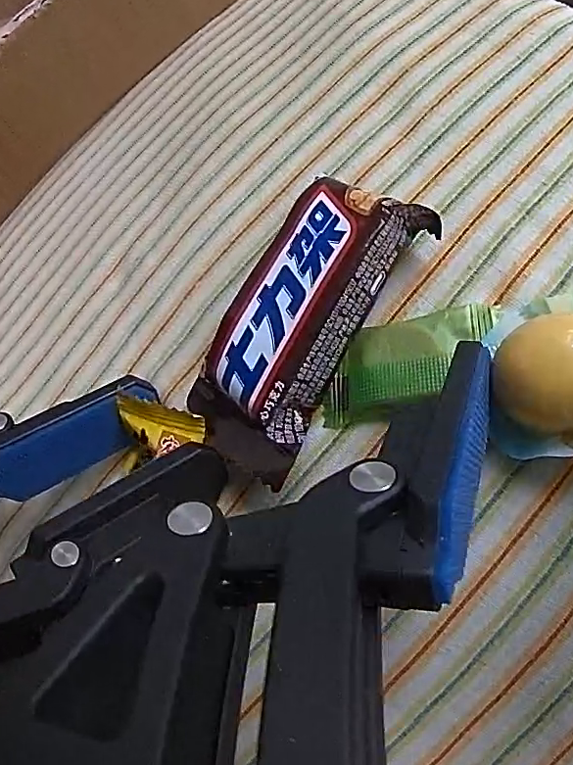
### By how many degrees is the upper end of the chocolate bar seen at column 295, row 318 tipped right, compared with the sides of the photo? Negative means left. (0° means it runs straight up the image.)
26

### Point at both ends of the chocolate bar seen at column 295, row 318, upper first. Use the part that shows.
column 372, row 174 and column 227, row 465

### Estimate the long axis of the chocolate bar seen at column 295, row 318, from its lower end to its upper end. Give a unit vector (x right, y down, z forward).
x=0.44, y=-0.89, z=-0.13

